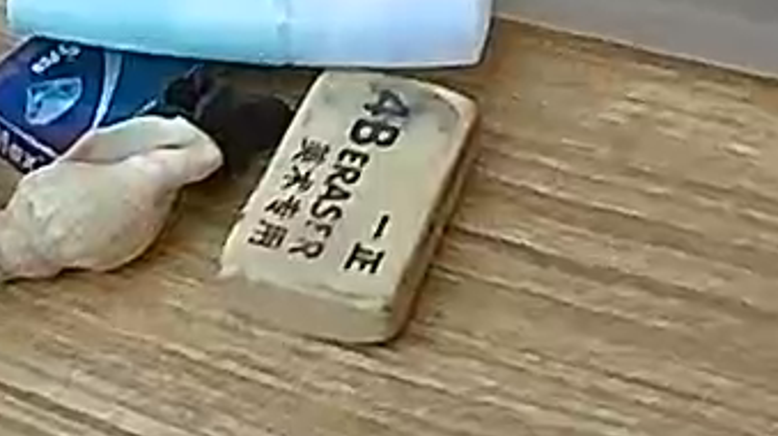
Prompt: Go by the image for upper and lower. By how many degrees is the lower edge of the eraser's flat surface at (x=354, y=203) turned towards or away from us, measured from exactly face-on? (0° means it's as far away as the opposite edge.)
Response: 39° towards

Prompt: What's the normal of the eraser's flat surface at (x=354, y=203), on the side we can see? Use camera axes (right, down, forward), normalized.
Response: (-0.06, -0.63, -0.78)

